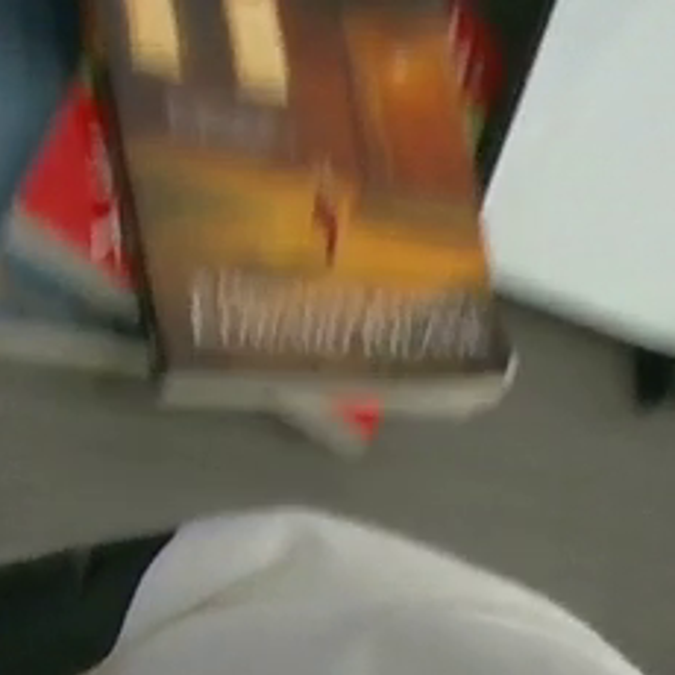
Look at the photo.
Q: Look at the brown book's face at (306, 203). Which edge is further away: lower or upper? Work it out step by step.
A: Normal (right, down, forward): x=0.38, y=-0.32, z=-0.86
Result: Upper
